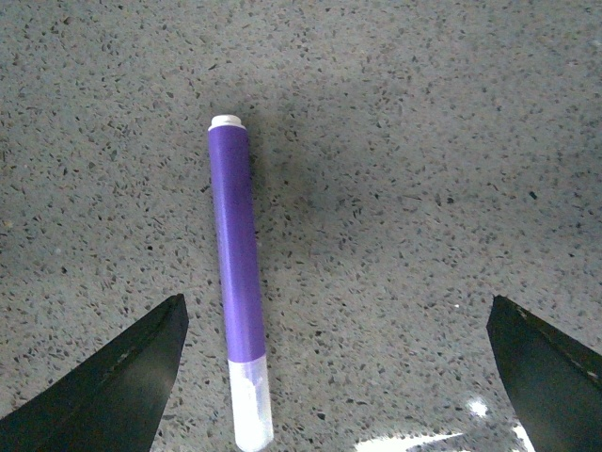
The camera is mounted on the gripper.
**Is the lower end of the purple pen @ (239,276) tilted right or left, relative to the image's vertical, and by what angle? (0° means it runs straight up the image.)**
5° right

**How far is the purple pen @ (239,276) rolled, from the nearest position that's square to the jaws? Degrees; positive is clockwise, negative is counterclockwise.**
-8

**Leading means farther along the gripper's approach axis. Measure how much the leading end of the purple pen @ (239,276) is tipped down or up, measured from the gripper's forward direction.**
57° up

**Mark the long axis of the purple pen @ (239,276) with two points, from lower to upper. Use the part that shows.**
(255,451) and (224,115)

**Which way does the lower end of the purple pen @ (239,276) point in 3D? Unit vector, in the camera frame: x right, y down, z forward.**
(0.10, 0.99, -0.06)

